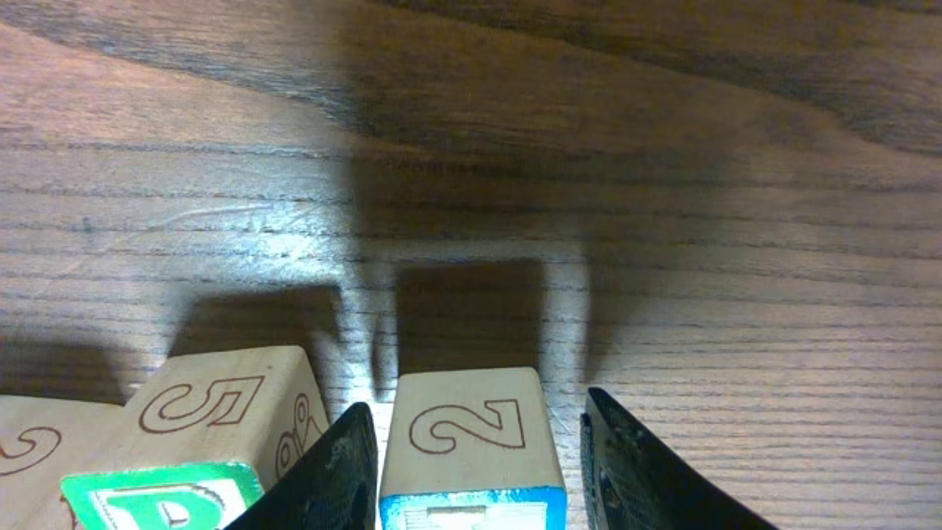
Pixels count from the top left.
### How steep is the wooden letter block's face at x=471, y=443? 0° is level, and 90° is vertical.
87°

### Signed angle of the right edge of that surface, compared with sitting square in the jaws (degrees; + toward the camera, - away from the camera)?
3

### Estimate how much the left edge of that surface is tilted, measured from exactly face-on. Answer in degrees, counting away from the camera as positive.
3

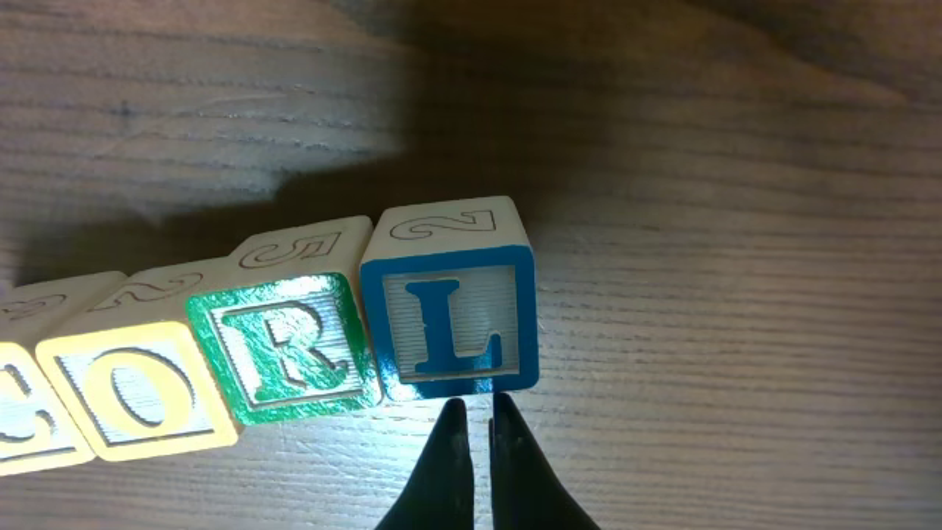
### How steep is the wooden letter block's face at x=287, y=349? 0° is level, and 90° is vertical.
1°

